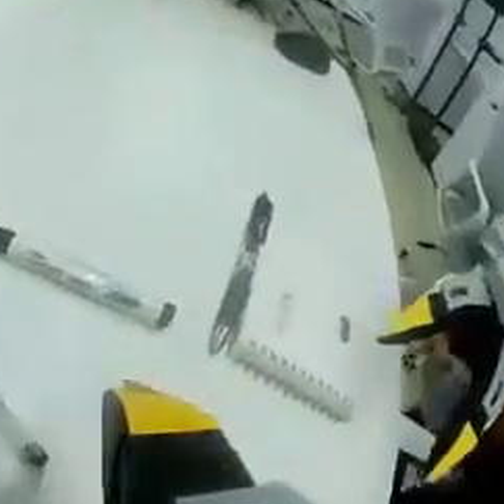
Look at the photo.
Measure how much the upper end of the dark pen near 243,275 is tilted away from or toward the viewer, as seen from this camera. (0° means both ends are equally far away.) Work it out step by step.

Ends: upper 264,193; lower 215,355
Axis, lower to upper (right, down, forward): x=0.18, y=-0.66, z=0.73
Result: 45 deg away

